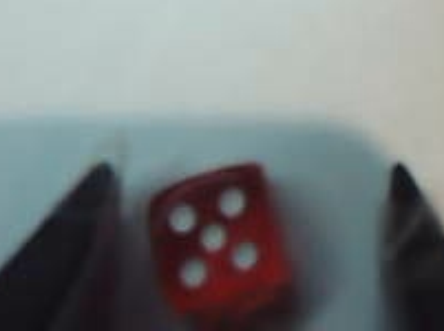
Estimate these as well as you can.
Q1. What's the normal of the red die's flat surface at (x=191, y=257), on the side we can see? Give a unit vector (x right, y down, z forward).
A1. [-0.05, 0.00, -1.00]

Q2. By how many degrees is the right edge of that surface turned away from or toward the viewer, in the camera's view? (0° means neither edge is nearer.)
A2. Toward by 4 degrees

